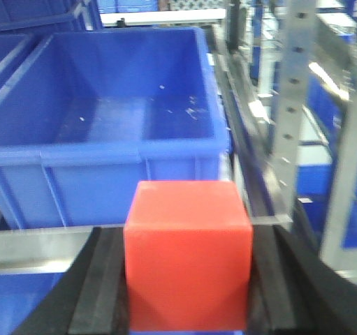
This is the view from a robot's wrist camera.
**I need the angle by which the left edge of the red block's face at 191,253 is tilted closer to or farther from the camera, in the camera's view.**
7° closer.

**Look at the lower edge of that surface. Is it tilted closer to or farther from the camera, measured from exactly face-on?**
Farther.

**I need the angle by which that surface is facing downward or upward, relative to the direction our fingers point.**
4° down.

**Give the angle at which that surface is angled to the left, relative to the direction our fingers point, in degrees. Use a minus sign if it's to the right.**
-4

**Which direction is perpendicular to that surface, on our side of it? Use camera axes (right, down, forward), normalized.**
[0.06, 0.45, -0.89]

